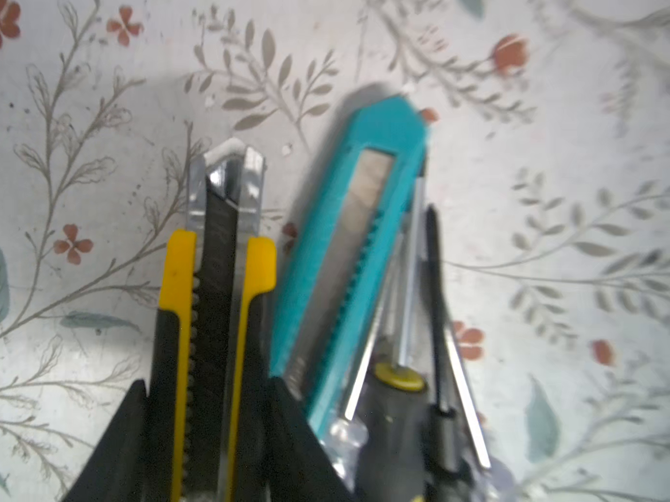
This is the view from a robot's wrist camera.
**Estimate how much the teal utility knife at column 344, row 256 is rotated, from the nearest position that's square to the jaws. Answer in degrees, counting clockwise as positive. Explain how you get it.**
Ends: upper column 398, row 88; lower column 291, row 422
Axis, lower to upper (right, down, forward): [0.32, -0.95, -0.08]
Fingers: [-0.33, -0.54, 0.78]
Result: 18

